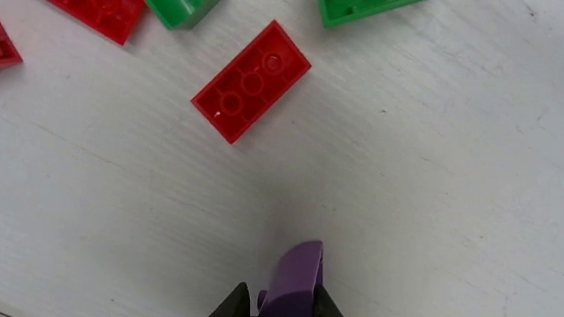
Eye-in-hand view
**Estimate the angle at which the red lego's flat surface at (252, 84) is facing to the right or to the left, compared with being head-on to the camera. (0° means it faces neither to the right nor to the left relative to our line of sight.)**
3 deg right

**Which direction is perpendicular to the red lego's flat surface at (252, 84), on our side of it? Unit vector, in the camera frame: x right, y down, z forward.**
x=0.12, y=0.02, z=-0.99

